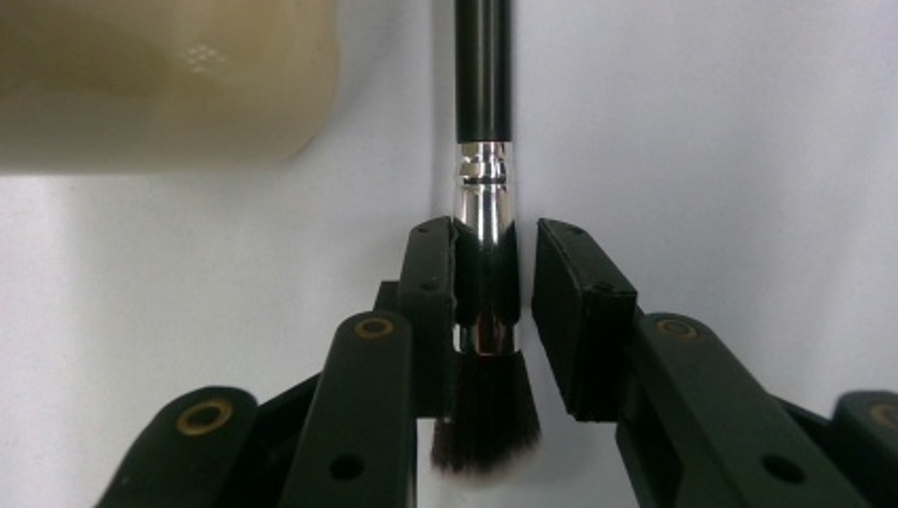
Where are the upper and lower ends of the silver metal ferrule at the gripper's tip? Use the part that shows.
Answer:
[486, 142] and [487, 354]
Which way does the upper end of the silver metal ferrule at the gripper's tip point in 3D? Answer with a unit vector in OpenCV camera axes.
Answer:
[-0.01, -1.00, -0.08]
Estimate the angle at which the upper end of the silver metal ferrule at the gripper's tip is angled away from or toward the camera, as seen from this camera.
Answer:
Toward the camera by 4°.
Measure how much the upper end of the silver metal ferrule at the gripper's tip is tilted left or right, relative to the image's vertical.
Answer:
0°.
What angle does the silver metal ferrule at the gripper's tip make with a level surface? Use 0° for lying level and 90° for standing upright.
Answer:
6°.
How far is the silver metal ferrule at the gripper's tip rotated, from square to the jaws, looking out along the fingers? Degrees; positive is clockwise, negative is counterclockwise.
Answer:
-1
